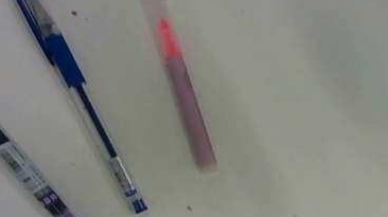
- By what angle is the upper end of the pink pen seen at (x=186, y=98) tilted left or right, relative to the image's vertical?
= Left by 17 degrees.
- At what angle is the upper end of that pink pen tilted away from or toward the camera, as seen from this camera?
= Away by 10 degrees.
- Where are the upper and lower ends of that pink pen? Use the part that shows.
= (x=160, y=17) and (x=209, y=171)
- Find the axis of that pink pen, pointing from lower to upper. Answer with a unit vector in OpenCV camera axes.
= x=-0.27, y=-0.95, z=0.14
